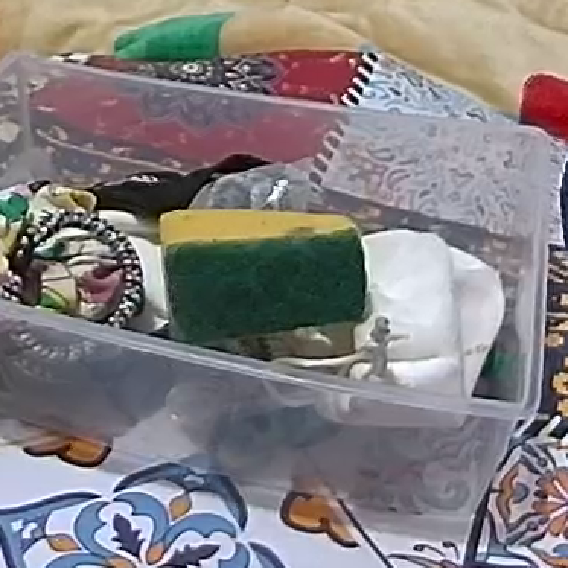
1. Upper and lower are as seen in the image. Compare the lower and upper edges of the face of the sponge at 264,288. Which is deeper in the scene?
lower
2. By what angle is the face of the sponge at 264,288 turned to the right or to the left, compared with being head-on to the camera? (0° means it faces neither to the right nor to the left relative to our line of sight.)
right by 8 deg
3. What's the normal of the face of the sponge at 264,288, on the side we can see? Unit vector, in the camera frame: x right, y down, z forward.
x=0.15, y=0.40, z=-0.90
